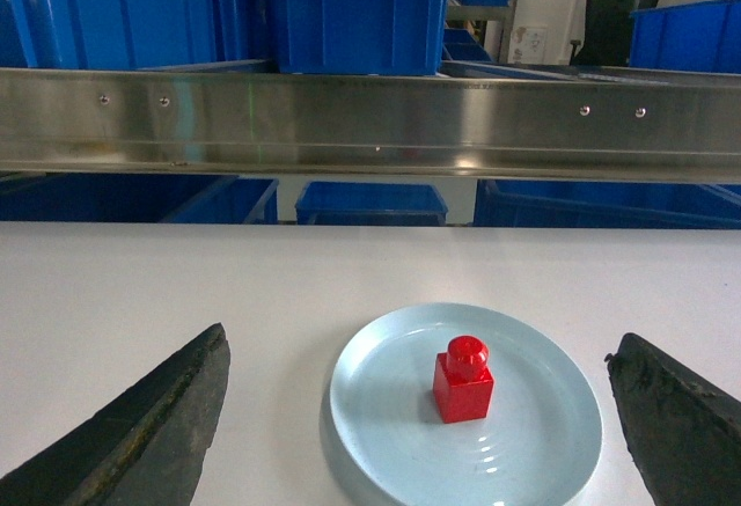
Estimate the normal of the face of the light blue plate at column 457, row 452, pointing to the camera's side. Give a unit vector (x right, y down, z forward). x=0.00, y=-0.85, z=-0.53
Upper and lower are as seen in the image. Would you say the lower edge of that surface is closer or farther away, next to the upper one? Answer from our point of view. closer
